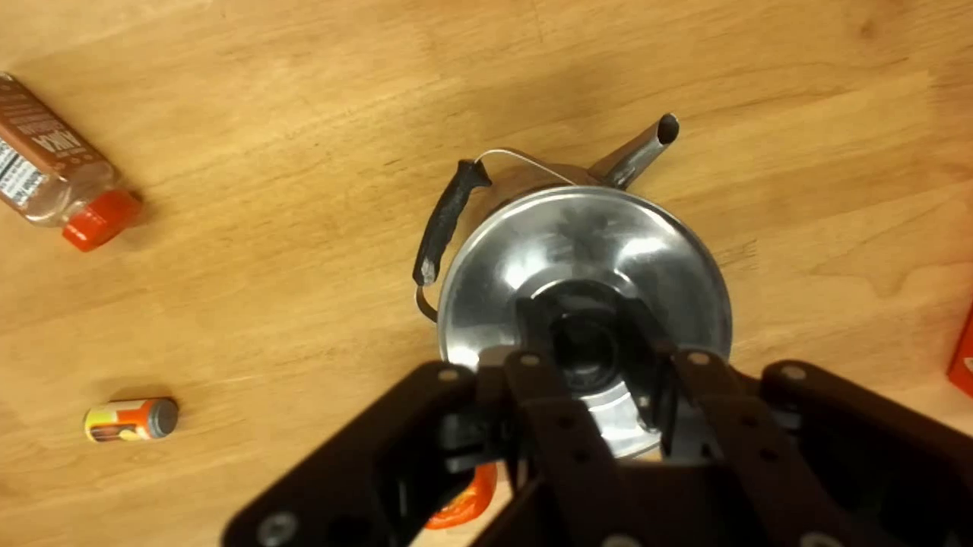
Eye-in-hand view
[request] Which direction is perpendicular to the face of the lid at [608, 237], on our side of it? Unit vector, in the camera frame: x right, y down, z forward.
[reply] x=-0.12, y=0.14, z=-0.98
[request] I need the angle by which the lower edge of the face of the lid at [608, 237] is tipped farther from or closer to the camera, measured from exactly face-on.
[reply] Farther by 5°.
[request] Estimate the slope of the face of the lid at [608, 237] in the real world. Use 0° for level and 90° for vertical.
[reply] 16°.
